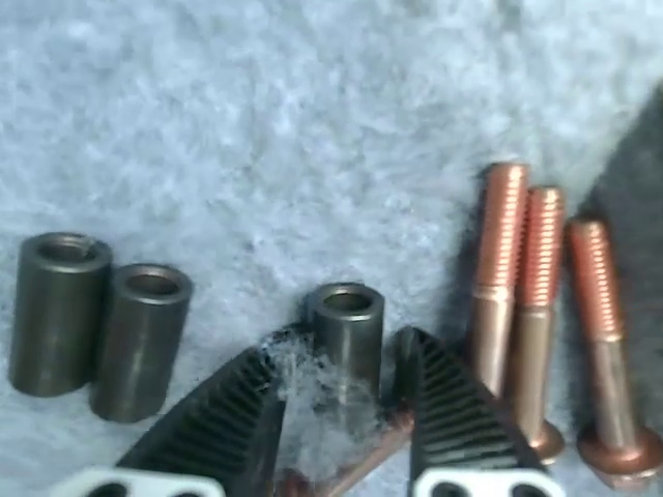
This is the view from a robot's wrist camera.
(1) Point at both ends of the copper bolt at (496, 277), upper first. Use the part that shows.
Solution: (508, 162) and (483, 394)
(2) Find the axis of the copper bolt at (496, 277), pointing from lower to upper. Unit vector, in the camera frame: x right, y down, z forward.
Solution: (0.04, -0.98, -0.19)
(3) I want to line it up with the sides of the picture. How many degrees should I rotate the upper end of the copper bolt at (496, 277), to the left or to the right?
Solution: turn it left by 6 degrees
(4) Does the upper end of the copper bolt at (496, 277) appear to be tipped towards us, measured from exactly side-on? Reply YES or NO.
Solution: YES
